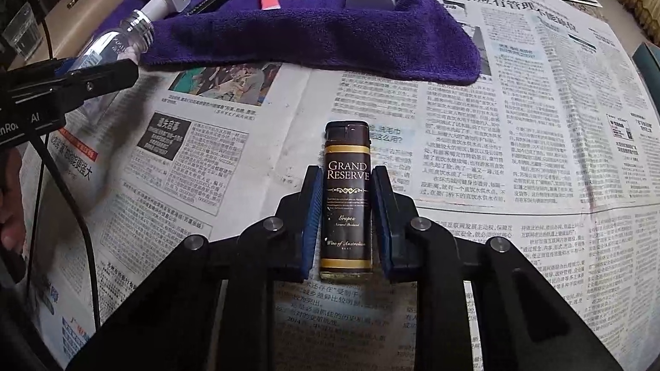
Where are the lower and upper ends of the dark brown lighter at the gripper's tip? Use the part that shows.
column 346, row 280 and column 349, row 120
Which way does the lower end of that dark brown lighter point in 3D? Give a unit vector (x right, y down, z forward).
[-0.04, 0.97, -0.25]
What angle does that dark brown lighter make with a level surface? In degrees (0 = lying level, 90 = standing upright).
3°
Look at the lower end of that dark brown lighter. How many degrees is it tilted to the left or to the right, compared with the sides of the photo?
To the left by 1°
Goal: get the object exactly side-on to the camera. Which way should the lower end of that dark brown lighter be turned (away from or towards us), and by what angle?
Turn it away from us by 12°
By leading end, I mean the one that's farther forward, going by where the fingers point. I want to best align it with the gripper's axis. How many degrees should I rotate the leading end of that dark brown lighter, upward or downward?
Turn it downward by 44°
